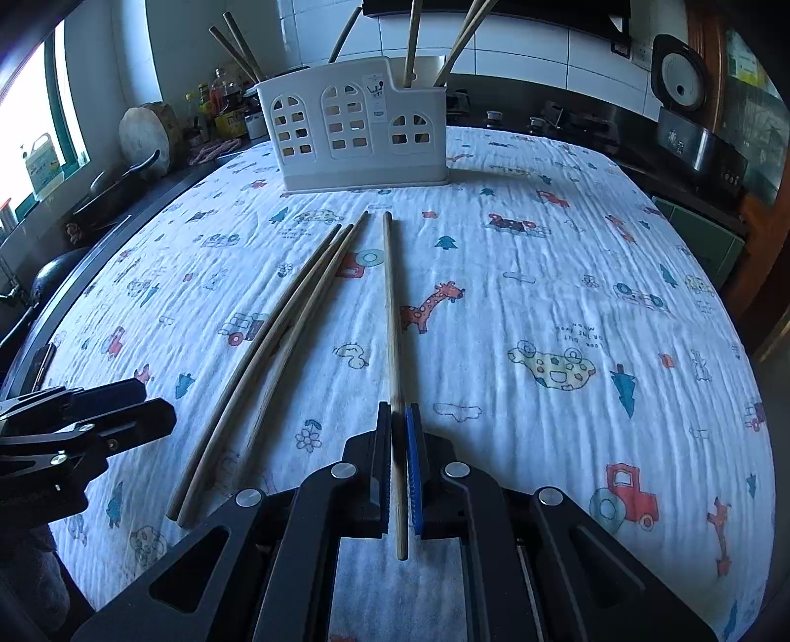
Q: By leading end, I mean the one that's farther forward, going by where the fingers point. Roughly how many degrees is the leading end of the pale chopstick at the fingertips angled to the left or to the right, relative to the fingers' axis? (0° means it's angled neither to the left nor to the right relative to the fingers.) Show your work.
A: Ends: upper <386, 211>; lower <404, 560>
Axis, lower to upper (right, down, forward): x=-0.04, y=-0.74, z=0.67
Fingers: x=-0.01, y=-0.21, z=0.98
Result: to the left by 3°
